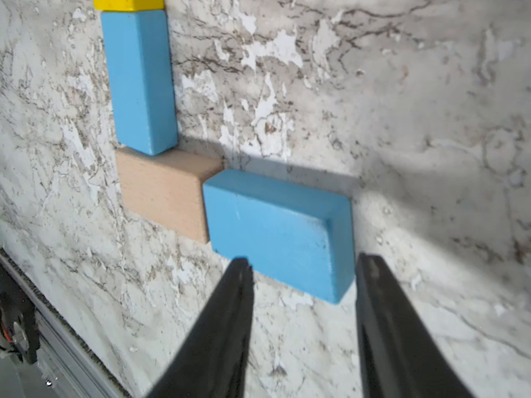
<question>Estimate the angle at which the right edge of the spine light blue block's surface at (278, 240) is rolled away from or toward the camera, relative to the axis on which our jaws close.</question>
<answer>Toward the camera by 32 degrees.</answer>
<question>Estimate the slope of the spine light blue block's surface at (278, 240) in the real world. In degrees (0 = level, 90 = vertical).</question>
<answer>2 degrees.</answer>
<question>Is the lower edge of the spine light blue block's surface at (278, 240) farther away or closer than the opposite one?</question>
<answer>Farther away.</answer>
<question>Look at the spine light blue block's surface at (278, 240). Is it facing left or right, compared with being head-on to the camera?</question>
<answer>Left.</answer>
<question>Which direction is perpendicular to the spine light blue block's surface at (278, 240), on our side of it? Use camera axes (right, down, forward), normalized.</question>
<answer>(-0.59, 0.43, -0.68)</answer>
